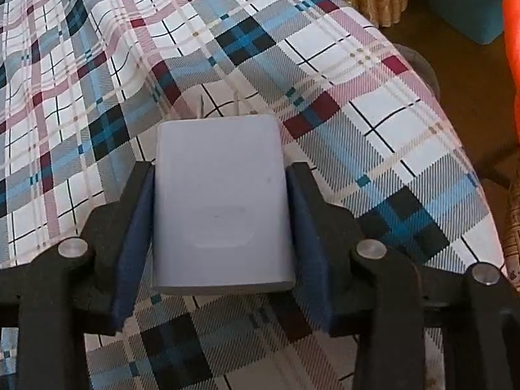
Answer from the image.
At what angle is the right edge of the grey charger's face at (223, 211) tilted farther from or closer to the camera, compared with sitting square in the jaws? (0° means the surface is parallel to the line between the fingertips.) 6 degrees closer
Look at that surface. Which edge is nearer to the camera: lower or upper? lower
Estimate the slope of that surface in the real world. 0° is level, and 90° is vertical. 19 degrees
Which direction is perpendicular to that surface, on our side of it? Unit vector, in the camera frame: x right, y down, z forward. (0.00, -0.28, -0.96)
